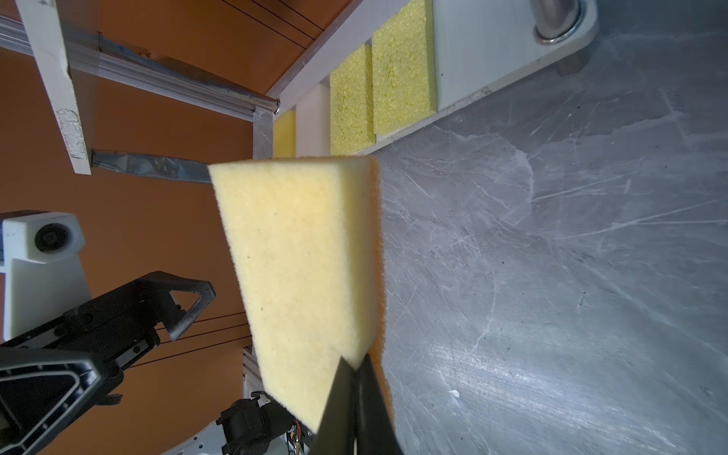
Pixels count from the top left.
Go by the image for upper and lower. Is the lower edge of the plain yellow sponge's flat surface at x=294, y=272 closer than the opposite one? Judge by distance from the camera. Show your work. Normal (right, down, forward): x=-0.55, y=0.32, z=-0.78
Result: No
